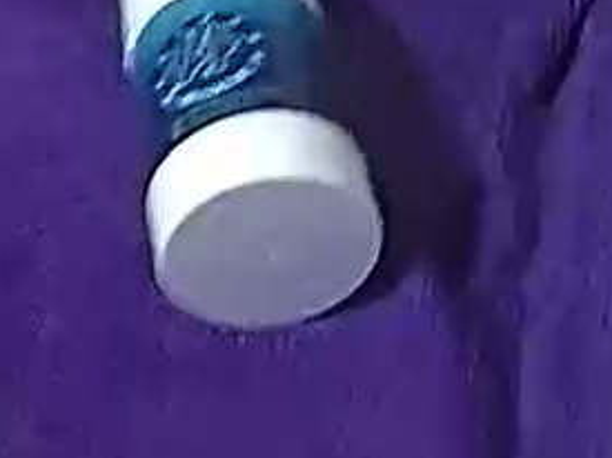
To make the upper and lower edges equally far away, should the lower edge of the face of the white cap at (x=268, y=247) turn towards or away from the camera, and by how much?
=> turn it 44° towards the camera
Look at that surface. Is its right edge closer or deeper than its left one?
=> deeper
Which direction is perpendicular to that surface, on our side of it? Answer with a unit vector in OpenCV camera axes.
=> (0.16, 0.68, -0.71)
